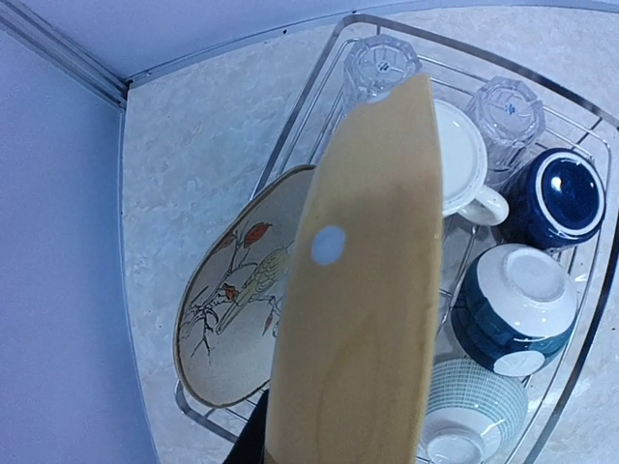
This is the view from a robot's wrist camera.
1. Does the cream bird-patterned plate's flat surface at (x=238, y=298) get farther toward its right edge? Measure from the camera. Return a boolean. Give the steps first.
Normal (right, down, forward): (0.84, 0.33, -0.44)
Result: True
